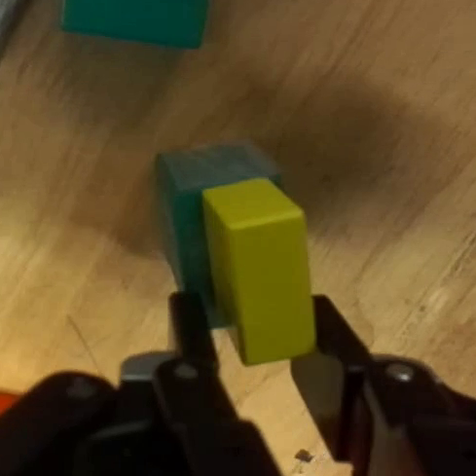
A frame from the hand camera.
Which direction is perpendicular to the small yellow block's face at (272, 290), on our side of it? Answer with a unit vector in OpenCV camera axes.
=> x=0.22, y=0.29, z=-0.93
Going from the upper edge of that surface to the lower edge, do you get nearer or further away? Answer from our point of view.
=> Further away.
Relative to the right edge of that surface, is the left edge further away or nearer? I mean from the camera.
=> Nearer.
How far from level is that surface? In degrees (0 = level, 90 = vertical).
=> 4°.
